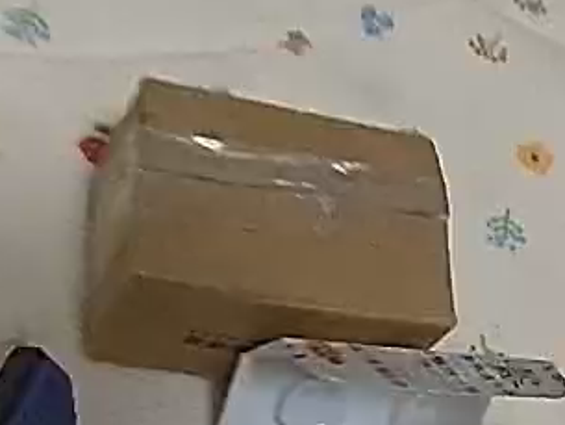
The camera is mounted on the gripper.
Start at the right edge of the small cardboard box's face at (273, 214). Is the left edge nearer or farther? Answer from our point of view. Nearer.
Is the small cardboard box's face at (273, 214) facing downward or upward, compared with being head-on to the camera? Up.
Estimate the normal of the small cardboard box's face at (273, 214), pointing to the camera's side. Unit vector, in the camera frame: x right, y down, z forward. [0.37, -0.47, -0.81]
